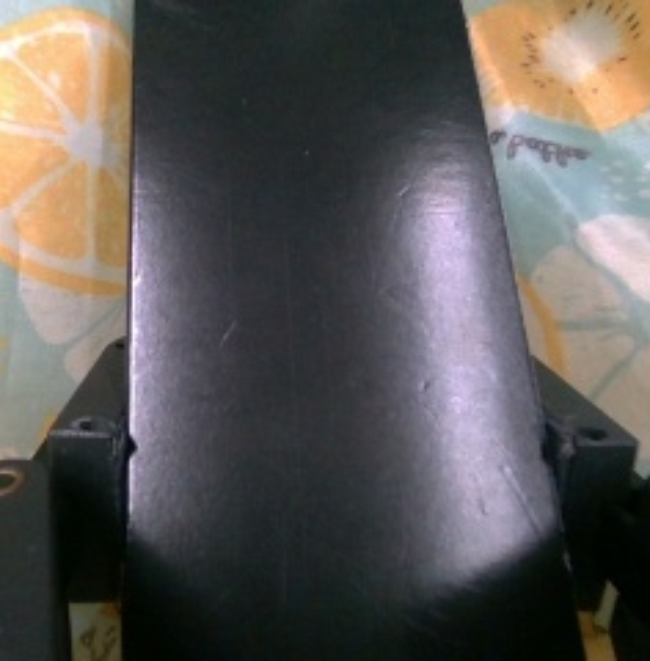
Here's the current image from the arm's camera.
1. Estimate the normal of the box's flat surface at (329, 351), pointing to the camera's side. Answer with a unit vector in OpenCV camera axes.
[0.14, -0.34, -0.93]
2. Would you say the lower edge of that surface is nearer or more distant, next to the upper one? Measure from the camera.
Nearer
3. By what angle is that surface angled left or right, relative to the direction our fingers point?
Right by 1 degree
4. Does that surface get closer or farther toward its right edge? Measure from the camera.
Farther
